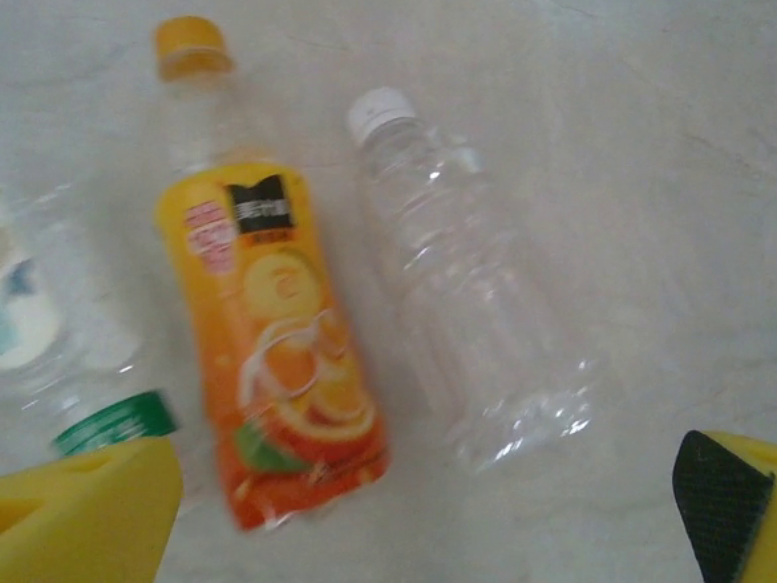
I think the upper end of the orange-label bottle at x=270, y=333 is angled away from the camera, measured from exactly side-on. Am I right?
Yes.
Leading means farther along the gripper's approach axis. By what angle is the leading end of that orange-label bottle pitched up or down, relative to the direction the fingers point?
Up by 53 deg.
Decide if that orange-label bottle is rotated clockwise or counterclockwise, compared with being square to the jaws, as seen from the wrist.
Counterclockwise.
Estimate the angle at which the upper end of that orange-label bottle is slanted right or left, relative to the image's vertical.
Left by 16 deg.
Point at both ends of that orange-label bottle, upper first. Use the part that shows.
x=221, y=166 and x=321, y=504
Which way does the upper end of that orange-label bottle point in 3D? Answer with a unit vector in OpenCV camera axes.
[-0.32, -0.93, 0.16]
